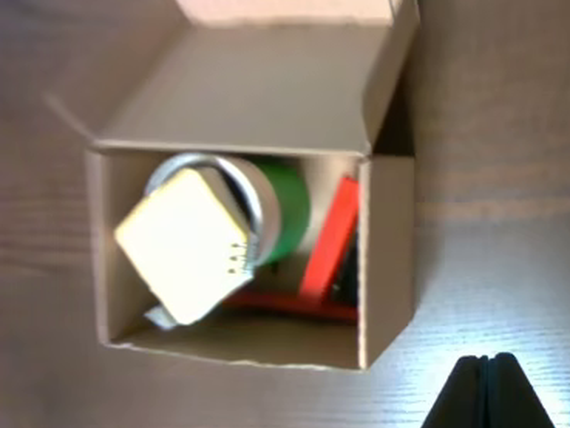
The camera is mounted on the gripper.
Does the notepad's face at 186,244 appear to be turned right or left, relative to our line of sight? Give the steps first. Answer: Normal (right, down, forward): x=-0.45, y=0.08, z=-0.89
Result: left
